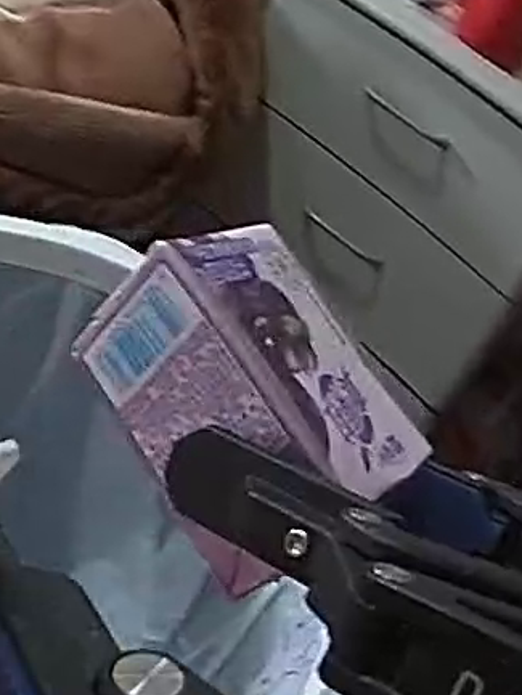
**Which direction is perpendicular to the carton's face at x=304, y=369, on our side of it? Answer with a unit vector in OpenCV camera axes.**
(0.68, -0.58, -0.45)

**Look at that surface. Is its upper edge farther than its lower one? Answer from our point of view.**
Yes

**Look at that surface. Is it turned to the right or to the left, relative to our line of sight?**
To the right

